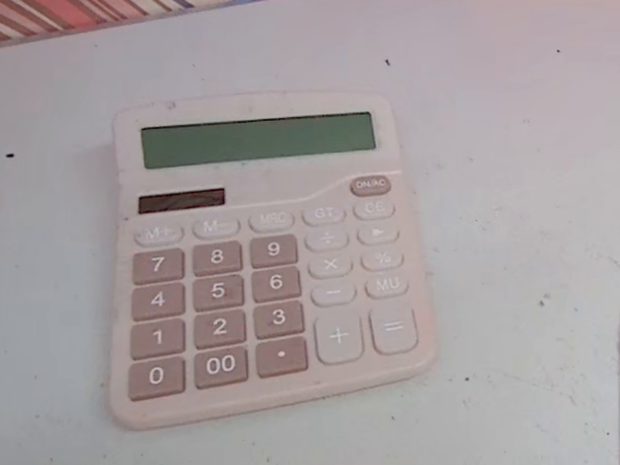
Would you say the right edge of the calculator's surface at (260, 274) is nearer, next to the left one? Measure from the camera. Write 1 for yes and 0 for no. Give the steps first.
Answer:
Normal (right, down, forward): x=-0.14, y=-0.62, z=-0.77
Result: 1
